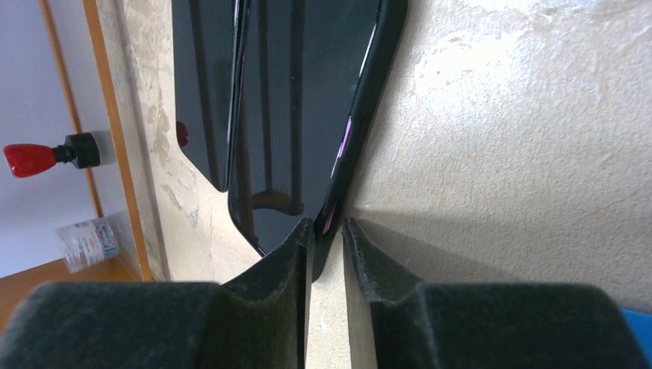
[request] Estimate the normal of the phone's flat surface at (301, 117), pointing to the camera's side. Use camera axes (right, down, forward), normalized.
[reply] [-0.70, 0.26, -0.66]
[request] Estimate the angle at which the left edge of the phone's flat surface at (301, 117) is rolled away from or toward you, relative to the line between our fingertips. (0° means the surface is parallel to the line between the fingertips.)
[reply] away from me by 44 deg
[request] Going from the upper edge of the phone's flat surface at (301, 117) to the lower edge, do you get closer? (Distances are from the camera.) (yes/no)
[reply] no
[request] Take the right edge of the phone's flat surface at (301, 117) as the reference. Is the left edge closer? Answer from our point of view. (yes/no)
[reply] no
